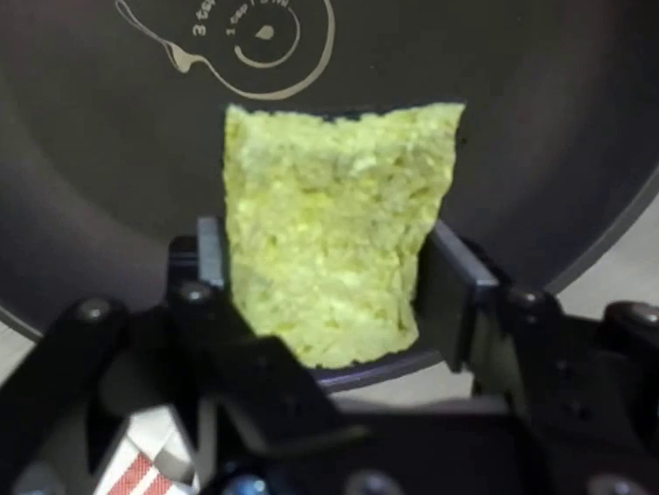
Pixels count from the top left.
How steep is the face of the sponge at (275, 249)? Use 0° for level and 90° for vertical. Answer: 11°
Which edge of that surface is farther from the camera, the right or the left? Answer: The right edge
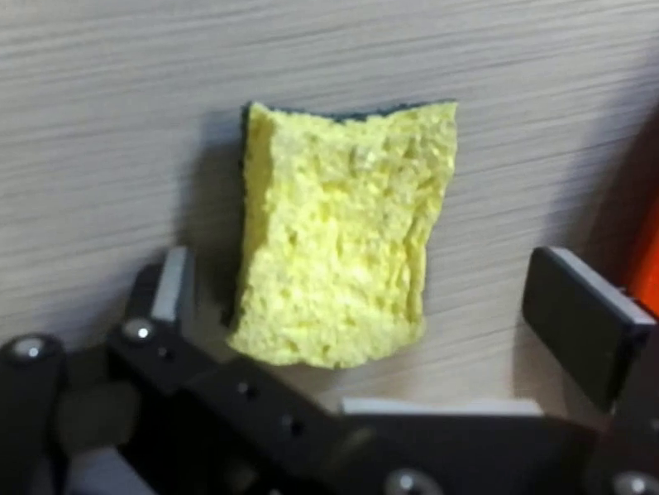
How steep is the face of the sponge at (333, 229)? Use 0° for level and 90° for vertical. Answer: 9°
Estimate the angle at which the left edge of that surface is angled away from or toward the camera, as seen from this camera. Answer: Toward the camera by 23°
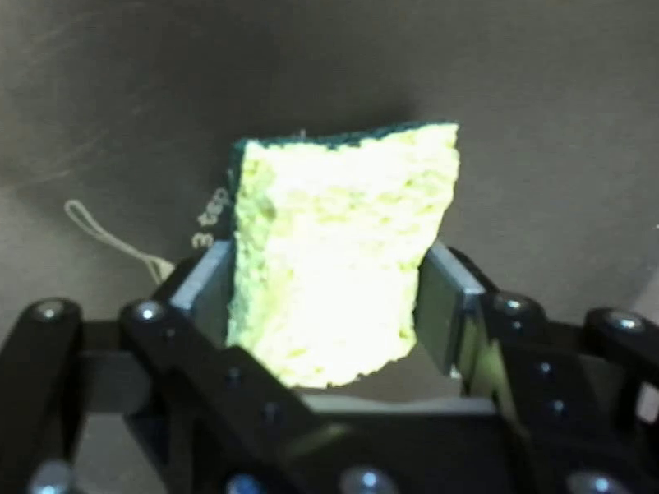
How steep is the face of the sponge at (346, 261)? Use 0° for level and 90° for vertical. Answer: 9°
